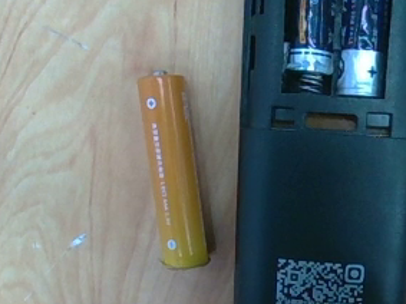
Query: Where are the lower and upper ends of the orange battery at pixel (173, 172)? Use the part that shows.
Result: (185, 268) and (160, 72)
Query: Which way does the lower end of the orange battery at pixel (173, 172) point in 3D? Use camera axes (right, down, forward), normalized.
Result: [0.10, 0.99, -0.01]
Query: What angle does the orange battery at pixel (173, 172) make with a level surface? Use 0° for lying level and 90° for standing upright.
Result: 1 degree
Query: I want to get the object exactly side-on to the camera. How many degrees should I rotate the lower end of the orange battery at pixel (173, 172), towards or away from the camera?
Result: turn it 1 degree towards the camera
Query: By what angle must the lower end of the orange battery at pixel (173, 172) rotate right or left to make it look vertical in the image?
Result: turn it 7 degrees left
